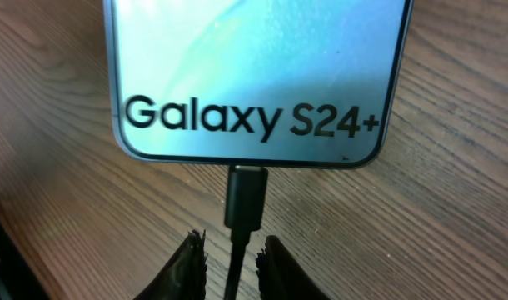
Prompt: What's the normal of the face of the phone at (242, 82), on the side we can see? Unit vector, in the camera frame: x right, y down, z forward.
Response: x=0.06, y=0.28, z=-0.96

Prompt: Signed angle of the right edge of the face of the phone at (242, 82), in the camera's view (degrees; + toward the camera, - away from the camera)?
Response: -1

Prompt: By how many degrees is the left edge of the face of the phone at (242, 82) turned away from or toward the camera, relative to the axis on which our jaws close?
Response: 1° toward

